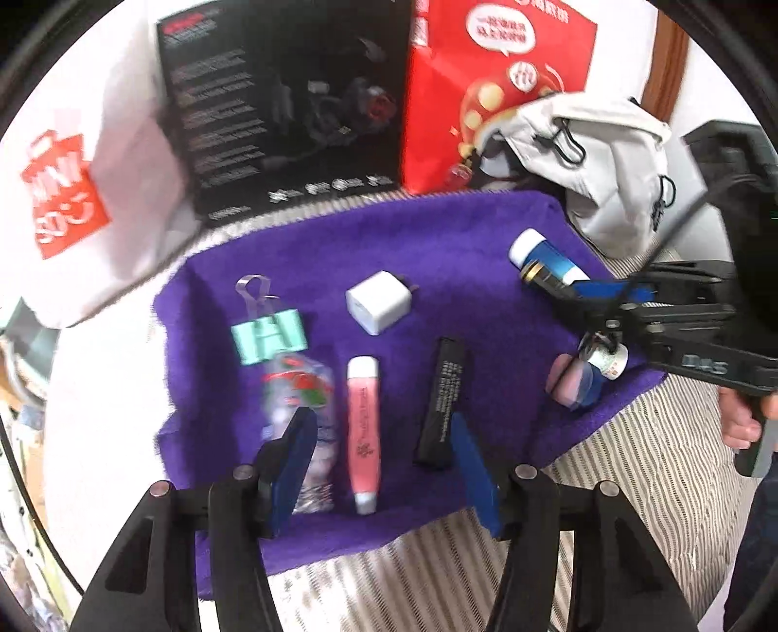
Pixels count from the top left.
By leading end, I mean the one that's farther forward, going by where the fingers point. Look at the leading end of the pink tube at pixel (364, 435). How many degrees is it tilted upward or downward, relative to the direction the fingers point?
Upward by 45 degrees.
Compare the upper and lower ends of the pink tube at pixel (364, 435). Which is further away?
The upper end.
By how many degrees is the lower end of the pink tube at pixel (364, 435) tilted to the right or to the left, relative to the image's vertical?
To the right by 1 degree.
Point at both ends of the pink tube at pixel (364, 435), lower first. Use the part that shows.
(366, 514) and (363, 356)
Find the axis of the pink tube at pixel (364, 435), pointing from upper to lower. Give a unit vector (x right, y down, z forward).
(0.05, 0.83, -0.55)
